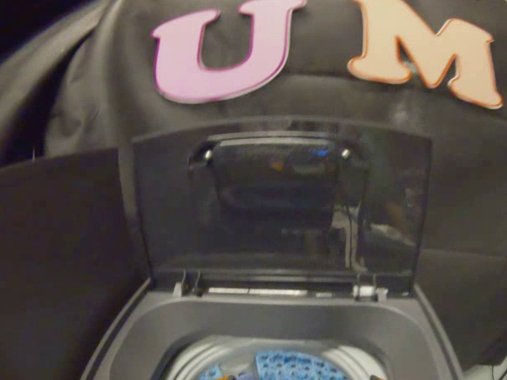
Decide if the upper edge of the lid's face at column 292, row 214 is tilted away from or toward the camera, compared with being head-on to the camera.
Toward
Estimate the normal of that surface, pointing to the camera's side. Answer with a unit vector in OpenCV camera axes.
x=-0.21, y=0.15, z=-0.97
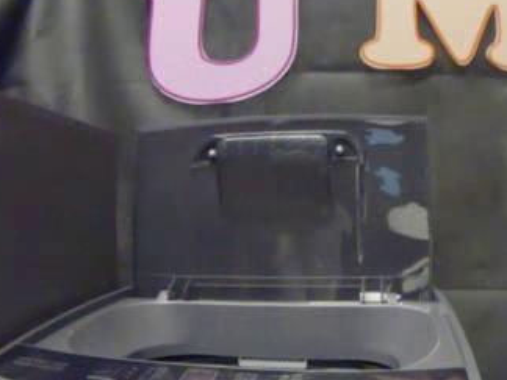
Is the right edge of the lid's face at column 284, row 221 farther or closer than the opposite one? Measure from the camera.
Closer
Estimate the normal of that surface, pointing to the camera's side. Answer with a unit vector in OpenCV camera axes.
x=-0.27, y=-0.10, z=-0.96
